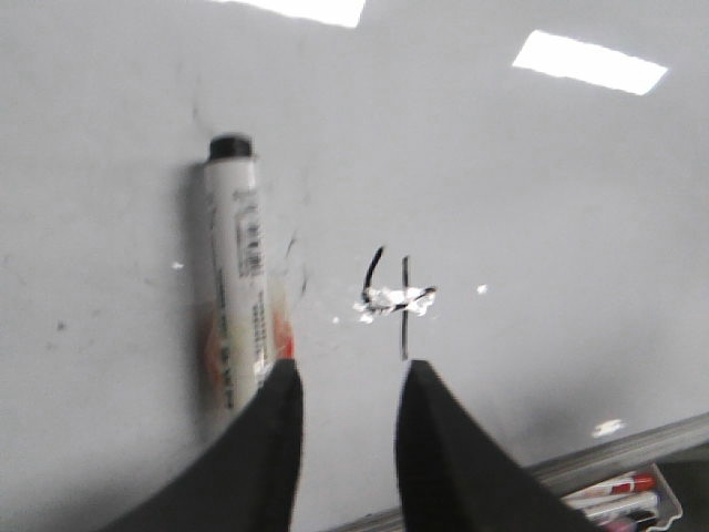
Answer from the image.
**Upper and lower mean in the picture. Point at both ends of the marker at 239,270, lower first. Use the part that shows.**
253,409 and 223,134

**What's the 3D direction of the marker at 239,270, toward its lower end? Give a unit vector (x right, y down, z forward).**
(0.09, 0.99, 0.13)

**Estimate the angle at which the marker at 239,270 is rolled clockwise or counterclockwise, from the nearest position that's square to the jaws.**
8° CCW.

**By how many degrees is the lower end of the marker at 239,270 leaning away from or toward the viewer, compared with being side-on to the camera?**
7° away.

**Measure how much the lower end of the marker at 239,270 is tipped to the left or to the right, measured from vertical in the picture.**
6° right.

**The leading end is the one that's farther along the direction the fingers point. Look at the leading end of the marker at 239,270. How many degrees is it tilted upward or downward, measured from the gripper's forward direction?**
74° up.

